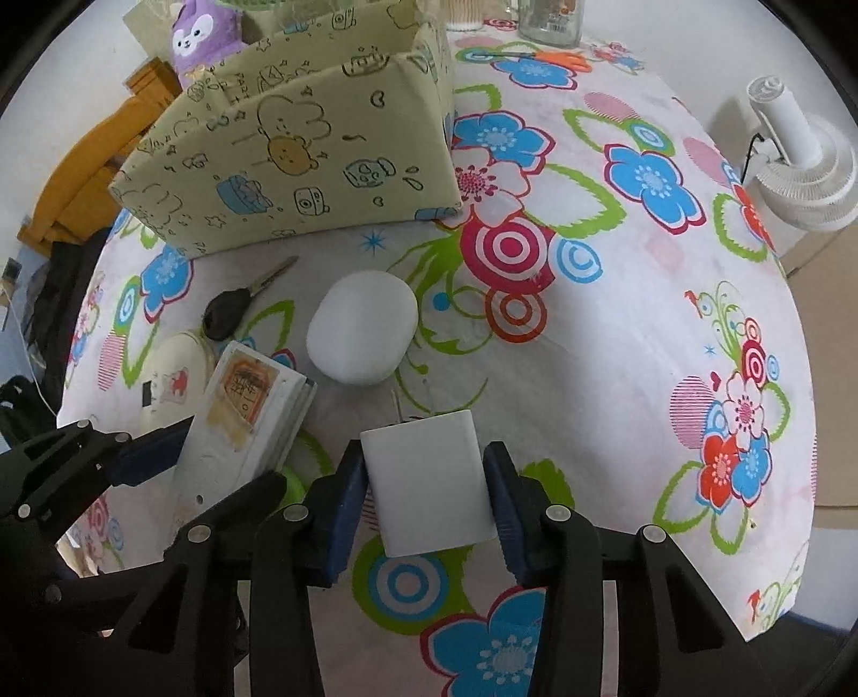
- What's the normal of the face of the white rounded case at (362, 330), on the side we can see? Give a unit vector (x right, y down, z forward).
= x=-0.14, y=-0.29, z=-0.95
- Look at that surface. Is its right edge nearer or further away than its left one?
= Nearer
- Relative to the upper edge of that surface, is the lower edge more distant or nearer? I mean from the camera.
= Nearer
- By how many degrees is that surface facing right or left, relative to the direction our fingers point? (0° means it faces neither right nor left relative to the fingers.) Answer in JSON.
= {"direction": "left", "degrees": 10}
